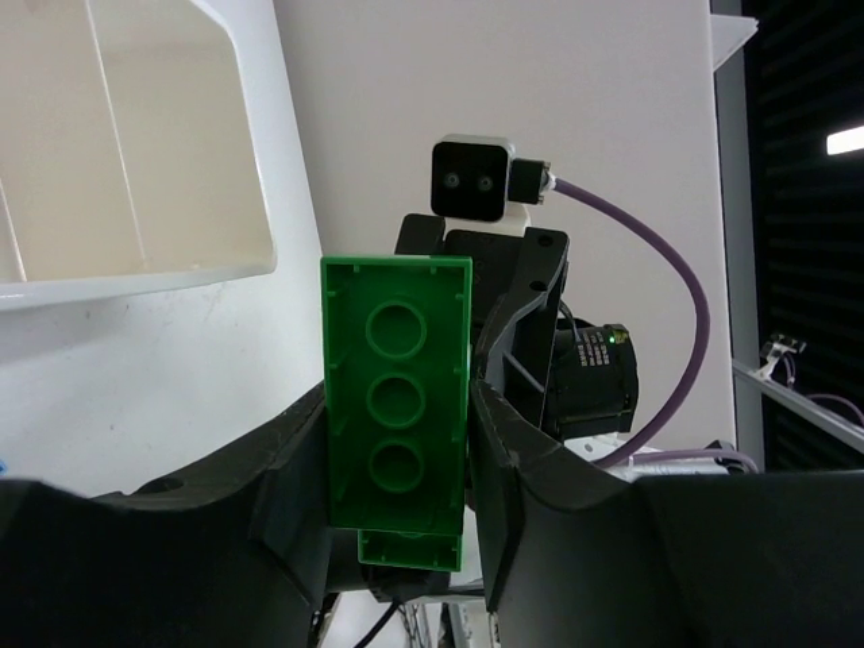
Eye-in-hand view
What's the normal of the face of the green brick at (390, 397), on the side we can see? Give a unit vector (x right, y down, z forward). x=-0.01, y=0.13, z=-0.99
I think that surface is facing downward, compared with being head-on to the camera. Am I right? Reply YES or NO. YES
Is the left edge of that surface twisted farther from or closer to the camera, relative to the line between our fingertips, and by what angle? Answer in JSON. {"direction": "none", "degrees": 0}
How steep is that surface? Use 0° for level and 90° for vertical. 85 deg
